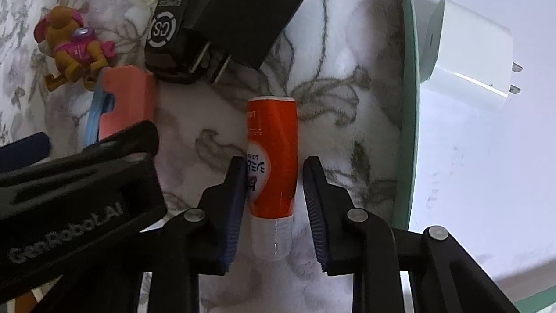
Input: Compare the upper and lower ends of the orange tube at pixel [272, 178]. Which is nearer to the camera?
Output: The upper end
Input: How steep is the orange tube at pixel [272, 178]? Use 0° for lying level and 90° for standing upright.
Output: 9°
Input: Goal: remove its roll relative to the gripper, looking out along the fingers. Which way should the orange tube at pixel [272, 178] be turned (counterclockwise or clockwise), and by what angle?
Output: Turn it counterclockwise by 1°
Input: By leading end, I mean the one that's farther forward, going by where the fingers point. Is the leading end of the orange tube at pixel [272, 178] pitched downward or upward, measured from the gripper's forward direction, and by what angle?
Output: Upward by 74°
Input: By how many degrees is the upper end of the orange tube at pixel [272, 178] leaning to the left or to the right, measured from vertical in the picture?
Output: To the right by 1°
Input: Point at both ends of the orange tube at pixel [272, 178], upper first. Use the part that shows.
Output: [273, 97] and [270, 259]
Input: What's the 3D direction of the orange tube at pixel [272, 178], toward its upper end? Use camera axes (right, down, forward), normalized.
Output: x=0.02, y=-0.98, z=-0.21
